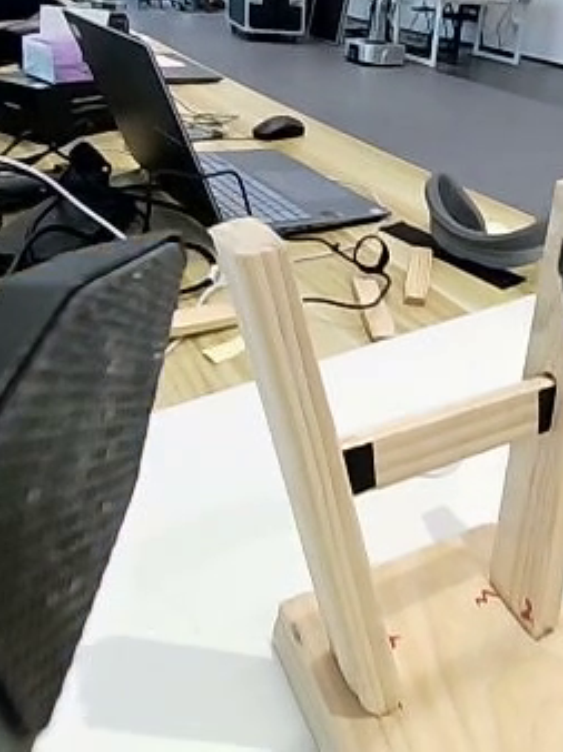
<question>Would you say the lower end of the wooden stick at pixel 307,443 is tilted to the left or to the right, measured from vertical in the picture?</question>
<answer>Right.</answer>
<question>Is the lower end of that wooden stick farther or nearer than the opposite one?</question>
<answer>Farther.</answer>
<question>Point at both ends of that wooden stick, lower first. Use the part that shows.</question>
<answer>378,717 and 248,218</answer>
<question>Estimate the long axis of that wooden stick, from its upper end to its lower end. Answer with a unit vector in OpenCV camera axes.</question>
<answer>x=0.23, y=0.80, z=0.56</answer>
